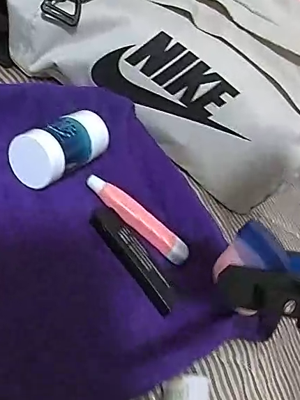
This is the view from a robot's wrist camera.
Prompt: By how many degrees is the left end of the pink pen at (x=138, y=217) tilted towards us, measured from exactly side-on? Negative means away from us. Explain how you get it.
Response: Ends: left (x=88, y=177); right (x=186, y=260)
Axis, right to left (right, down, forward): x=-0.79, y=-0.61, z=-0.07
Result: 4

